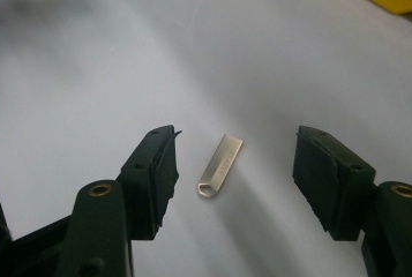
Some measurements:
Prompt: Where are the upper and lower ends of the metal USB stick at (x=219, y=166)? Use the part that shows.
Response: (x=234, y=136) and (x=203, y=196)

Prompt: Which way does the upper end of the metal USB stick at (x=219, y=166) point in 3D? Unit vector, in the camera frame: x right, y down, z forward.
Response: (0.46, -0.82, 0.33)

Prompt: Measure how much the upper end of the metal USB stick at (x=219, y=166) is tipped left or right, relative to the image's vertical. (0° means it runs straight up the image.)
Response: 27 deg right

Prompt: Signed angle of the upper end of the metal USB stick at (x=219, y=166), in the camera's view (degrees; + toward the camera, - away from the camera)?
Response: -16

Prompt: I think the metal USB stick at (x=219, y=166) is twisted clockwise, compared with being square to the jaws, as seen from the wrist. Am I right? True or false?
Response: True

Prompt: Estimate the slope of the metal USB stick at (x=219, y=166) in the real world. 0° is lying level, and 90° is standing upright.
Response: 2 deg

